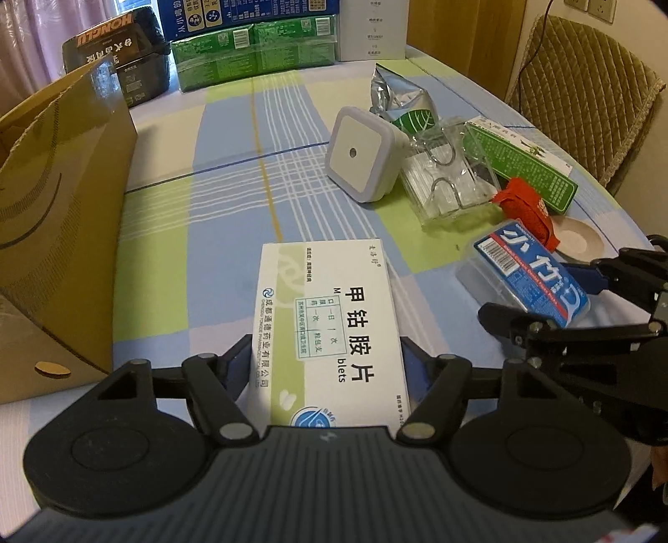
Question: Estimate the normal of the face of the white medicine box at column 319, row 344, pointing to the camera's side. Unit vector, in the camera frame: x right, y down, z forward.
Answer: [0.00, -0.60, -0.80]

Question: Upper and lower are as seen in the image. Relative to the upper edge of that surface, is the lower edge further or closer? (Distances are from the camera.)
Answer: Closer.

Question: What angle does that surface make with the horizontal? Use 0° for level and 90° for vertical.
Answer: 2°.

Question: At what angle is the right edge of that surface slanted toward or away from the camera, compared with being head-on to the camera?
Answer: Toward the camera by 2°.

